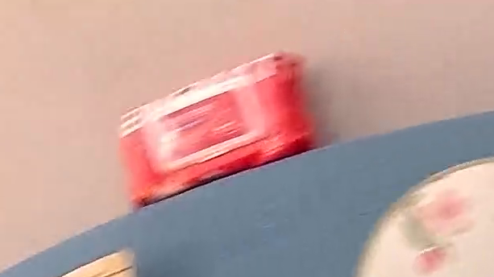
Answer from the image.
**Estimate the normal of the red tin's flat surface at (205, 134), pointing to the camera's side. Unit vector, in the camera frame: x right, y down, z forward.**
[-0.32, -0.22, -0.92]

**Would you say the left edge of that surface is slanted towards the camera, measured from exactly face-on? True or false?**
false

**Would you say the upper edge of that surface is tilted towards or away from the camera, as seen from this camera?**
away

